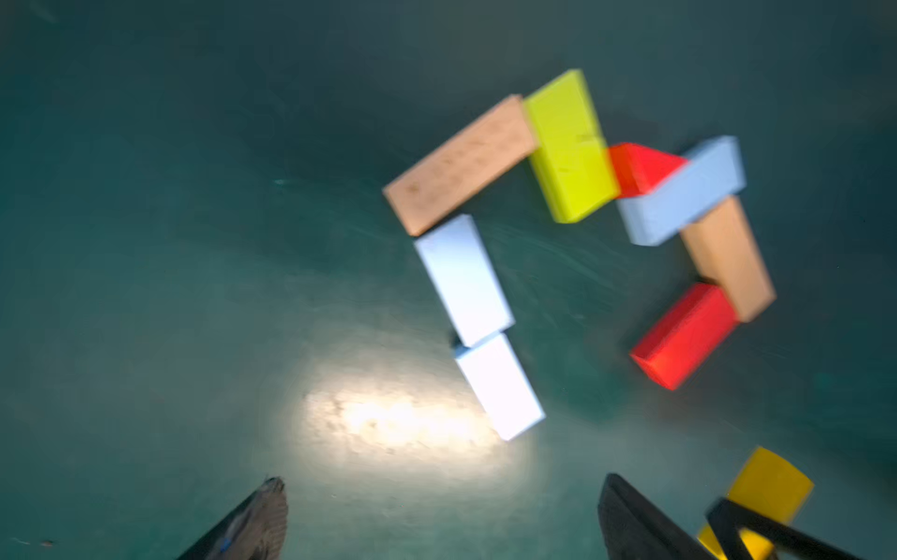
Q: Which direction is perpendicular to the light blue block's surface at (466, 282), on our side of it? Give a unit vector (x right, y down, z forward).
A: x=0.17, y=0.21, z=-0.96
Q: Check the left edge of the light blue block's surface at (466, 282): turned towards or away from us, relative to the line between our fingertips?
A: towards us
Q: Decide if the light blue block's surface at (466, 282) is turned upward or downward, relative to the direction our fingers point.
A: upward
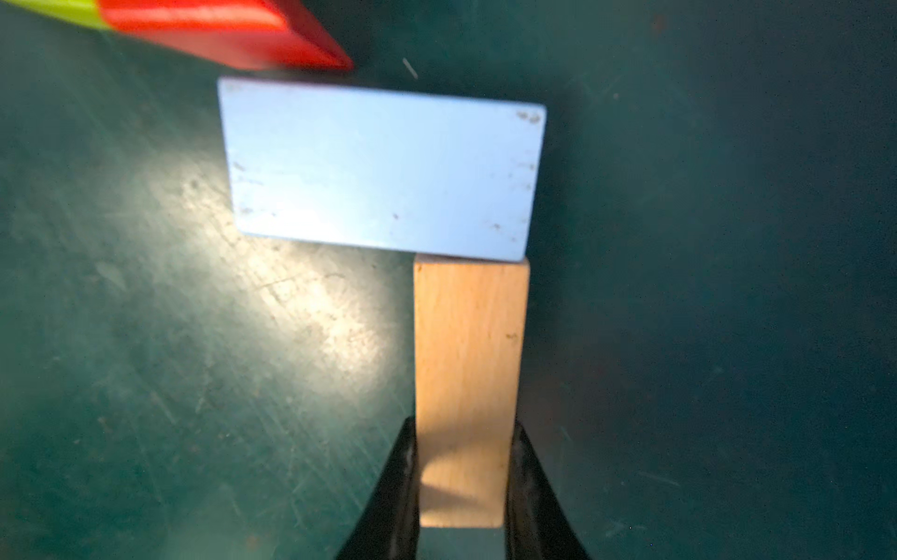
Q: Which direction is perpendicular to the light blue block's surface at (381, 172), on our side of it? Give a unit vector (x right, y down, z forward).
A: x=-0.03, y=0.33, z=-0.94
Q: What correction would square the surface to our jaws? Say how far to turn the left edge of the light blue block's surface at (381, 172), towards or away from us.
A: turn it towards us by 2 deg
